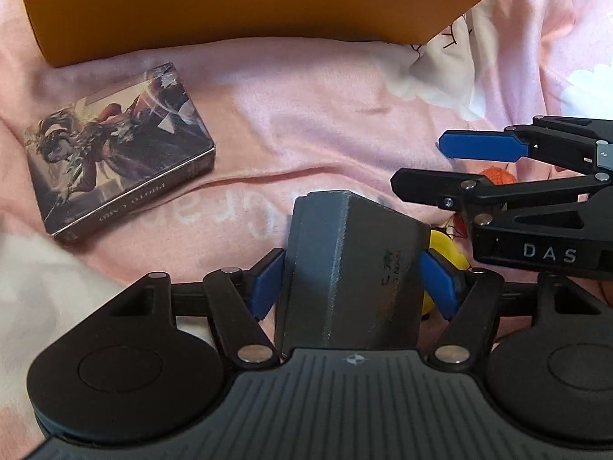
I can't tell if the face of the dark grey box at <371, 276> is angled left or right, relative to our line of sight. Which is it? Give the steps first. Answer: Normal (right, down, forward): (0.53, -0.01, -0.85)
Result: right
